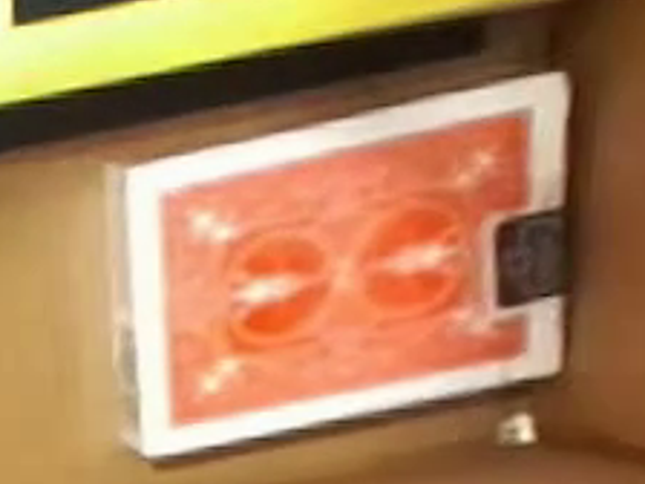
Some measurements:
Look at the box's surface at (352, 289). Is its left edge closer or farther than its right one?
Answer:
closer
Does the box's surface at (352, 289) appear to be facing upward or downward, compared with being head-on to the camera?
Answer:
down
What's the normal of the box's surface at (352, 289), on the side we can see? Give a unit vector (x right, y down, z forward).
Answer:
(0.38, 0.16, -0.91)
